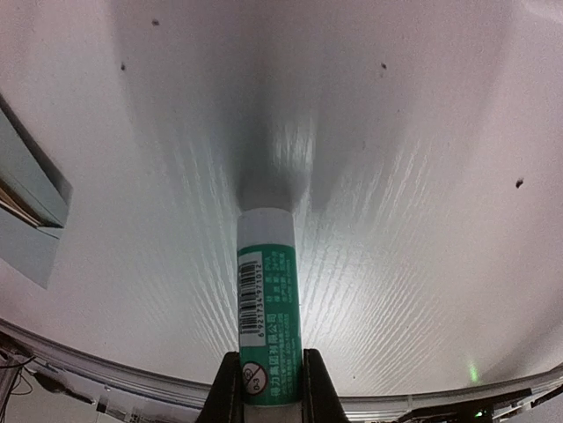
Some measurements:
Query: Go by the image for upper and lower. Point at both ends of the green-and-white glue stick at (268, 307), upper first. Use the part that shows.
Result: (262, 208) and (274, 406)
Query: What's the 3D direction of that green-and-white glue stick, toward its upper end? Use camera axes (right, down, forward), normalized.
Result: (-0.07, -0.92, 0.39)
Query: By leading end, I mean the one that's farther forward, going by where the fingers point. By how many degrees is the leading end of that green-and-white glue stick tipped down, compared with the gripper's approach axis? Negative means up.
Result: -41
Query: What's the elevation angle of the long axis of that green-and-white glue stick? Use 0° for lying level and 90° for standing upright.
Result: 63 deg
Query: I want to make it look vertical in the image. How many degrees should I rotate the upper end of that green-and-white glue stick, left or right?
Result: turn it right by 3 deg
